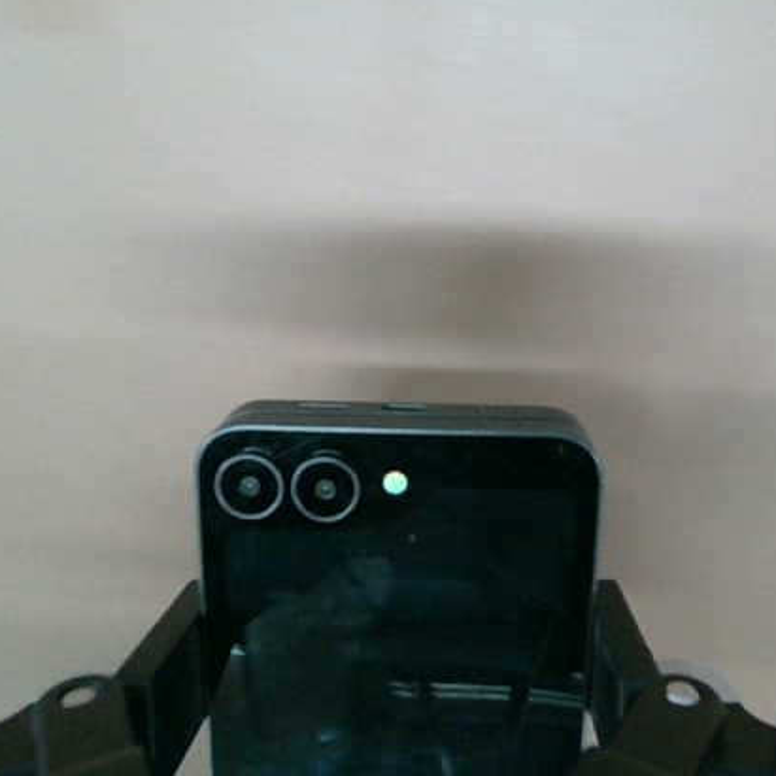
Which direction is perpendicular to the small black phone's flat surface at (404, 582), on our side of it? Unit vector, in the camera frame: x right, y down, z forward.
(-0.06, 0.31, -0.95)

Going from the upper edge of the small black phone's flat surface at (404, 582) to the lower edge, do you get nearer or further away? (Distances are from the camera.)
further away

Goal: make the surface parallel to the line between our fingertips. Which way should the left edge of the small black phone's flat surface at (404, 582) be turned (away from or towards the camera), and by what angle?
turn it away from the camera by 1°

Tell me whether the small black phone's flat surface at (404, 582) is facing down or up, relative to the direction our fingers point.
down

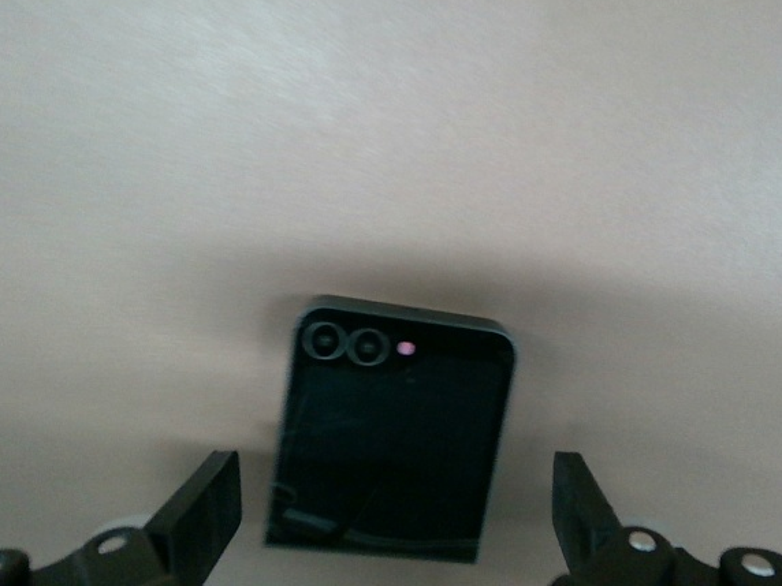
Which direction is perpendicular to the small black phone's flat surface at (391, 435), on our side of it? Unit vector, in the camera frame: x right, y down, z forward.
(0.01, 0.19, -0.98)

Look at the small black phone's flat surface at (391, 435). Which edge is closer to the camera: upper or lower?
upper

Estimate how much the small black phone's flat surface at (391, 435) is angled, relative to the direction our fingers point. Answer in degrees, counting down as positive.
3

